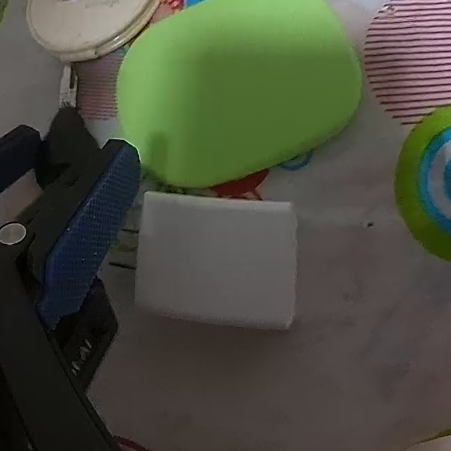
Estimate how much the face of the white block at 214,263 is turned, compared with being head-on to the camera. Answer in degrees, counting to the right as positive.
-14
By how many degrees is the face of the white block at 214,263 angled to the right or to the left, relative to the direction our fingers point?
to the left by 5 degrees
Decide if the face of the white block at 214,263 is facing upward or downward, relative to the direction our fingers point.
upward
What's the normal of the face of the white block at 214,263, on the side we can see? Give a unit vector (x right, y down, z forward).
x=-0.22, y=-0.05, z=-0.97
